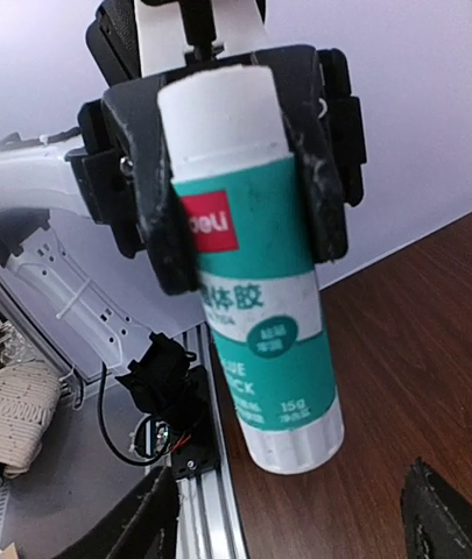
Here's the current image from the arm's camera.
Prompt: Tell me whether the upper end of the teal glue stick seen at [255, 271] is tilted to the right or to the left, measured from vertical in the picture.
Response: To the left

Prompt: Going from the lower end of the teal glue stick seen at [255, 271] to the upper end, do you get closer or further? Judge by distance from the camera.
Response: Closer

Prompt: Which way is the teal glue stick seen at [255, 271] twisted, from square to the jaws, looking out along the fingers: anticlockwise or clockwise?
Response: Anticlockwise

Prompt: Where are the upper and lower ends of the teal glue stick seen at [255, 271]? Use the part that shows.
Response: [209, 70] and [306, 470]

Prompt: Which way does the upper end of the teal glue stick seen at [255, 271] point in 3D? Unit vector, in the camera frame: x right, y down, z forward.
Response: [-0.24, -0.92, -0.30]

